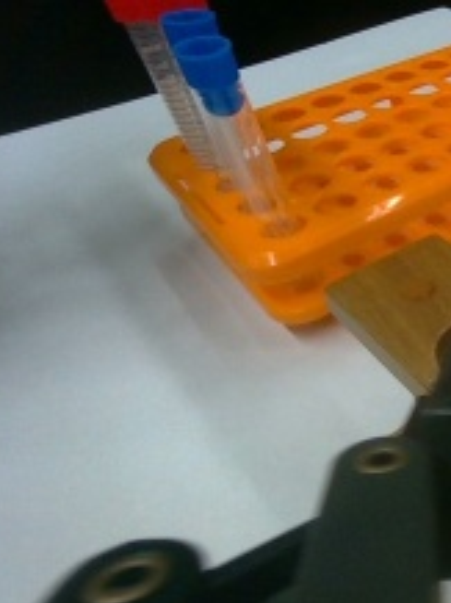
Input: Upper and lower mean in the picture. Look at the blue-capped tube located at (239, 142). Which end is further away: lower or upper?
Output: the lower end
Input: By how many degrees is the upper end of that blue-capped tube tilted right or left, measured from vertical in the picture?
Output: 23° left
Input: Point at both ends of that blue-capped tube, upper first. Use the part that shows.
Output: (193, 37) and (279, 235)
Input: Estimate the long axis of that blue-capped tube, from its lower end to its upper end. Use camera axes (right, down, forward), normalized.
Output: [-0.34, -0.65, -0.68]
